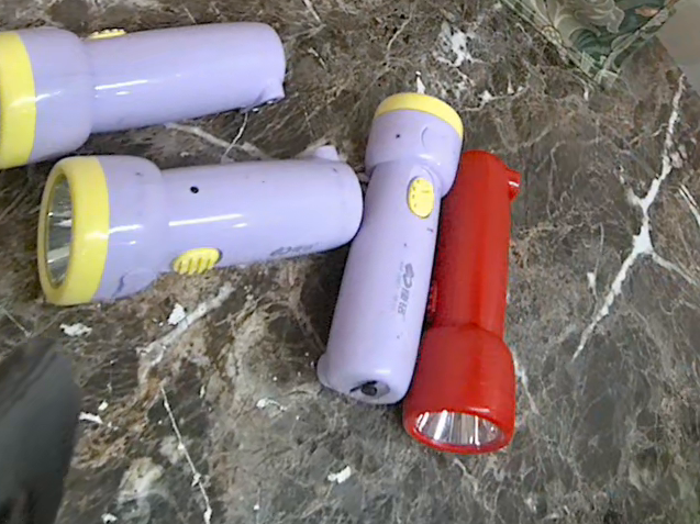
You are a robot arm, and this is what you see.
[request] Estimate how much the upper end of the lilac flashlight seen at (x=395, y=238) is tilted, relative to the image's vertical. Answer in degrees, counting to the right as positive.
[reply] 11
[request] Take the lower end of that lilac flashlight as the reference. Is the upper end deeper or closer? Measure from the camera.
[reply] Deeper.
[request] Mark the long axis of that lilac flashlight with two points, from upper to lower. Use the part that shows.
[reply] (x=424, y=94) and (x=362, y=402)
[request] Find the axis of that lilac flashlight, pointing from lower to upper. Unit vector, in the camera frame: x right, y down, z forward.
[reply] (0.22, -0.90, 0.38)
